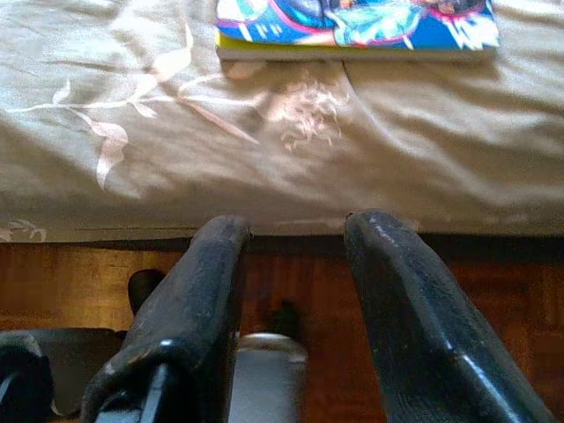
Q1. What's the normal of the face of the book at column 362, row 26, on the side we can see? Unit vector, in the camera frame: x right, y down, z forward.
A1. (0.01, -0.11, -0.99)

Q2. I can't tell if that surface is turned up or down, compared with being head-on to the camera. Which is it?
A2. up

